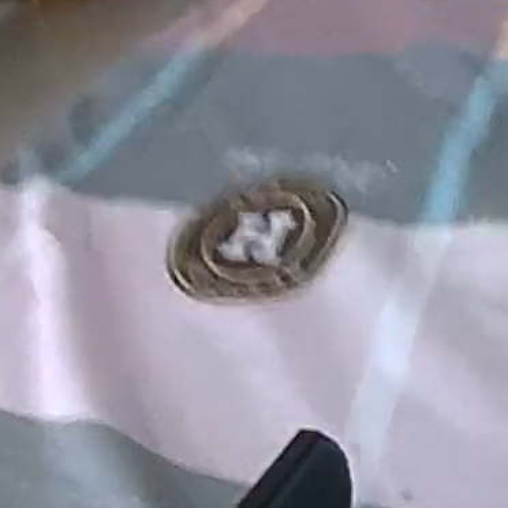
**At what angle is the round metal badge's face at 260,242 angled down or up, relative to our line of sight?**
up by 54 degrees

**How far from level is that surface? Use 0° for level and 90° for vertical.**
1 degree

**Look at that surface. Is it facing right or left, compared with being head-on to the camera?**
left

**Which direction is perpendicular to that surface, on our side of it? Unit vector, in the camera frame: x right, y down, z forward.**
(-0.26, -0.78, -0.57)

